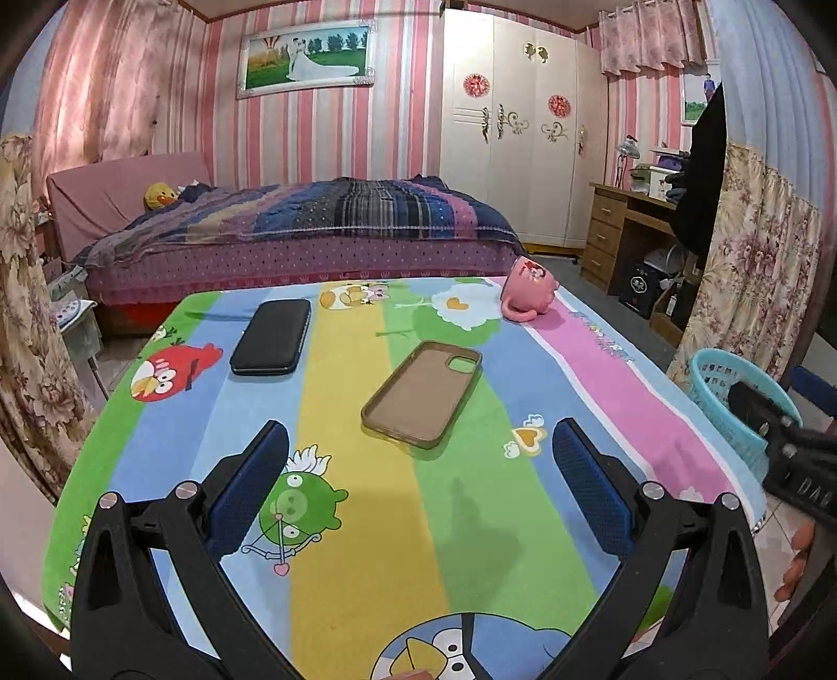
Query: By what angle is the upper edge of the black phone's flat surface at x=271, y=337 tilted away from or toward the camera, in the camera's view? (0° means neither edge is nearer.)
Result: Away from the camera by 57 deg
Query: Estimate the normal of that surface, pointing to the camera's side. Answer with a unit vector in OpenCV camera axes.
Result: (0.08, -0.83, -0.56)
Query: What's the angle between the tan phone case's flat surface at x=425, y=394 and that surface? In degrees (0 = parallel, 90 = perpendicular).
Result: 4 deg
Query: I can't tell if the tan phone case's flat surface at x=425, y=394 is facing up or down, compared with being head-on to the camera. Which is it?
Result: Up
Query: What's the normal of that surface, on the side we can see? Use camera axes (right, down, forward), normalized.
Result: (0.02, -0.86, -0.51)
